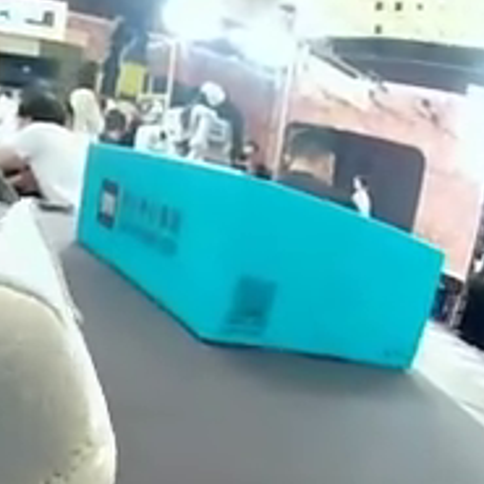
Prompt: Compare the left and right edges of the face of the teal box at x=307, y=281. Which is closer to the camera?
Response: The left edge.

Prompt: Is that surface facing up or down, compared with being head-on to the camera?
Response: Down.

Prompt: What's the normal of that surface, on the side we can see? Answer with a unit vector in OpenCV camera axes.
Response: [0.55, 0.23, -0.80]

